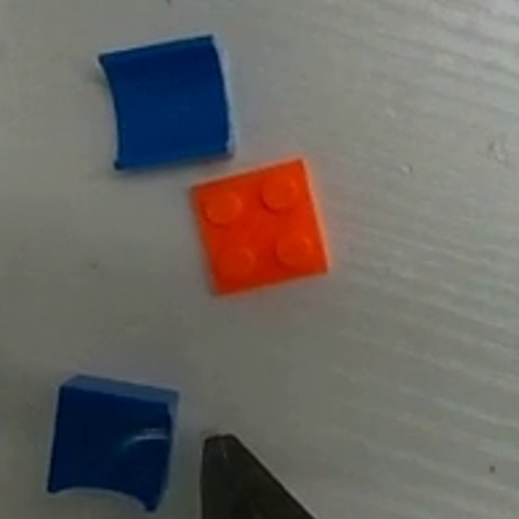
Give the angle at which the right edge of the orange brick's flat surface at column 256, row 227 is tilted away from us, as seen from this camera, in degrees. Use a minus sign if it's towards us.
-5
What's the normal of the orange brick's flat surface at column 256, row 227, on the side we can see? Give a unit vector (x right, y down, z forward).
[-0.08, 0.02, -1.00]
